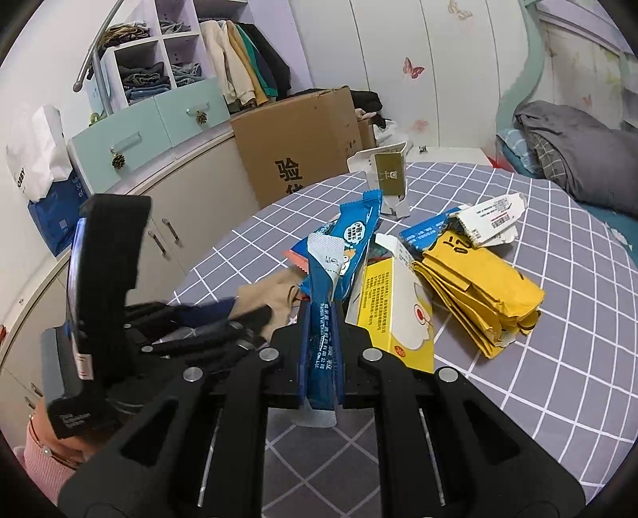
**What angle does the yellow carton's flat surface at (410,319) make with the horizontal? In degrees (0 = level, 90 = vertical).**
51 degrees

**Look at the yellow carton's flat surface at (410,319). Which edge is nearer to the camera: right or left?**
The left edge

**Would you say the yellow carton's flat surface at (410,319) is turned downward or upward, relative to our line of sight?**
Upward

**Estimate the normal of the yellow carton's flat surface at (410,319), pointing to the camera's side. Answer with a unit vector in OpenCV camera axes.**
(0.59, -0.51, -0.63)

